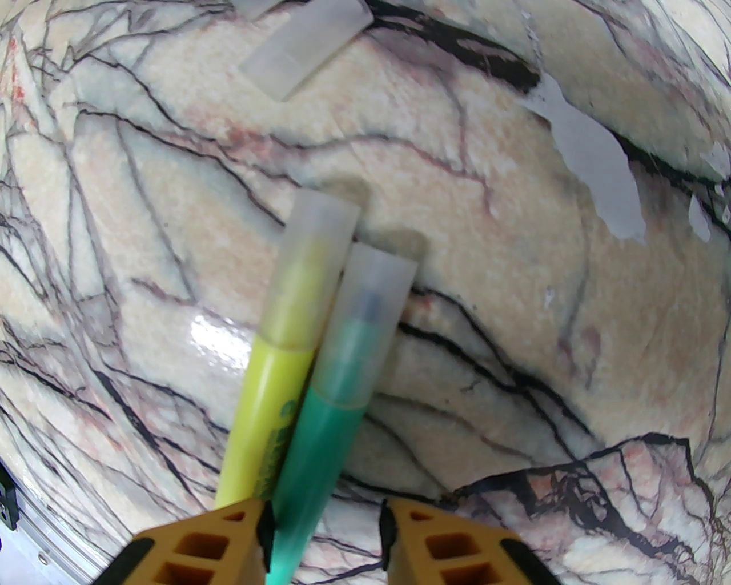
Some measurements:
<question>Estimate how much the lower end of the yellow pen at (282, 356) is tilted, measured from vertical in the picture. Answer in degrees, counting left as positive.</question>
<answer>16</answer>
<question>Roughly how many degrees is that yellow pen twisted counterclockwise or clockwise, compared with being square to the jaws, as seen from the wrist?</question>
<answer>19 degrees clockwise</answer>
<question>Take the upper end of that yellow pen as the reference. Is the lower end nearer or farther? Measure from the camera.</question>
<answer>farther</answer>
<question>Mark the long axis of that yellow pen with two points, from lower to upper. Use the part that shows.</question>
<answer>(238, 514) and (331, 195)</answer>
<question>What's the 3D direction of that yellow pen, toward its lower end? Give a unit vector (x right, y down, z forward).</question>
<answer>(-0.31, 0.95, 0.09)</answer>
